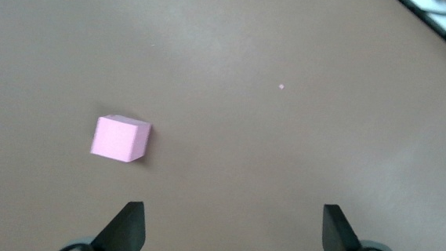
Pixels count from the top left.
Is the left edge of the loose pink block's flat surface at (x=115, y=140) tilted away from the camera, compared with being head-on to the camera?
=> yes
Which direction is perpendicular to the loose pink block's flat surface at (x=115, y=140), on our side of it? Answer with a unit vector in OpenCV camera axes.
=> (-0.14, 0.03, -0.99)
